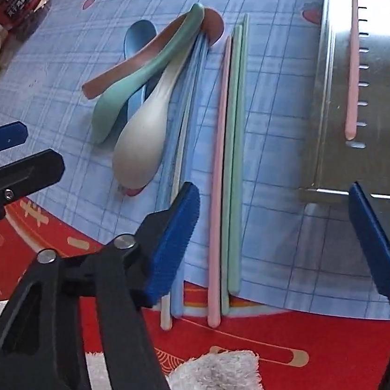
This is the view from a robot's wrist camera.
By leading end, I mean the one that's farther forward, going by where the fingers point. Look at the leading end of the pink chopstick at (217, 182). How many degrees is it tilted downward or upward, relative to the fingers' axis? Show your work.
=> Ends: upper (229, 35); lower (214, 327)
Axis, lower to upper (right, down, forward): [0.08, -0.99, 0.15]
Fingers: [0.24, -0.52, 0.82]
Result: up by 49°
